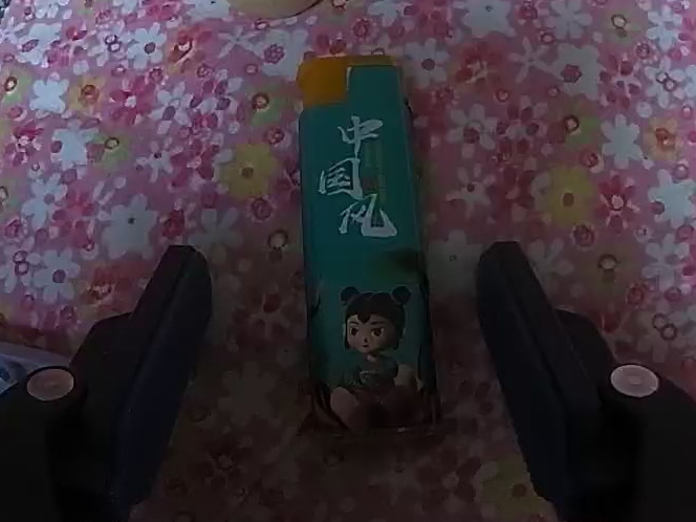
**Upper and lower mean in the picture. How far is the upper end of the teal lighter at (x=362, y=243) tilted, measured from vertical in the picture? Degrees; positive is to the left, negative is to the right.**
3

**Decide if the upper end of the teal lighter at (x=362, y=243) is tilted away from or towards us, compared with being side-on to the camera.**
away from us

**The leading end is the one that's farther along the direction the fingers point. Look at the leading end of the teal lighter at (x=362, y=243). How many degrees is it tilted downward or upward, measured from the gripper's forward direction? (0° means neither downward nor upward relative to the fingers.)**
upward by 43 degrees

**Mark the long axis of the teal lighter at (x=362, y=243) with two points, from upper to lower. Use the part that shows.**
(x=351, y=54) and (x=373, y=431)

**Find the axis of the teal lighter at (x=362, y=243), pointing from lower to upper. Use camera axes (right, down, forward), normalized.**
(-0.05, -0.95, 0.29)

